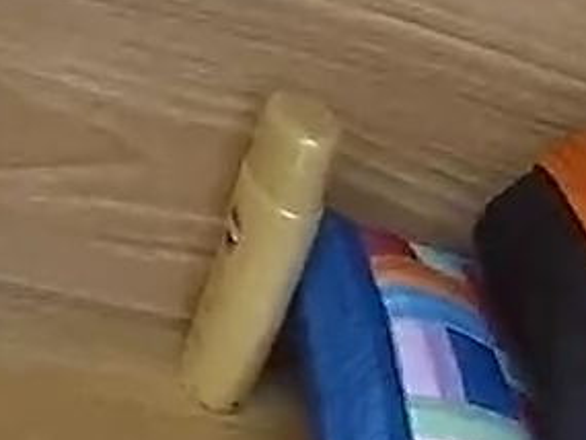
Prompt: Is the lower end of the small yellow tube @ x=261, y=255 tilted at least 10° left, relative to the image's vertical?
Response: yep

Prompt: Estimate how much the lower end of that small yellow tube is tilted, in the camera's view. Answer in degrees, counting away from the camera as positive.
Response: 27

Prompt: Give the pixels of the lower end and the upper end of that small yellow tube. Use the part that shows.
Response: x=205, y=409 and x=310, y=100

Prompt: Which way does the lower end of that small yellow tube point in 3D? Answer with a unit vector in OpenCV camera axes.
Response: [-0.31, 0.86, 0.41]

